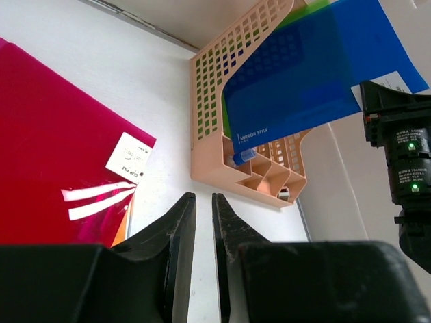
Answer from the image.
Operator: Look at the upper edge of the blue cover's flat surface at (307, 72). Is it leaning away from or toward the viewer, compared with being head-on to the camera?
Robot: away from the viewer
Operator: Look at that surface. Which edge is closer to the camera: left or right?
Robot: the right edge
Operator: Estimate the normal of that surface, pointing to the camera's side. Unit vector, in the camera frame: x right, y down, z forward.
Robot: [-0.47, -0.31, -0.82]
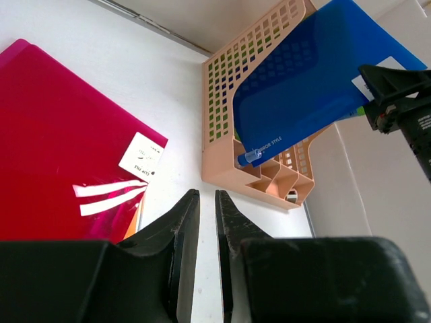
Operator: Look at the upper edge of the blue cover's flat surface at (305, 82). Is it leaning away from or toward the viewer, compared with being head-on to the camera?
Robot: away from the viewer
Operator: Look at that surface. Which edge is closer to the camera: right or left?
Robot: the right edge
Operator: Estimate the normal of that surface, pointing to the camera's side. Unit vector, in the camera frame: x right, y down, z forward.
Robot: [-0.59, -0.37, -0.72]
